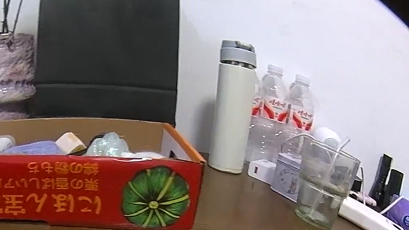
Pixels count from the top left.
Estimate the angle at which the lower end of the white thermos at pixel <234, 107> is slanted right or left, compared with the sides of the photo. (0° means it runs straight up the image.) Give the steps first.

Ends: lower <225, 173>; upper <239, 41>
Result: left by 6 degrees

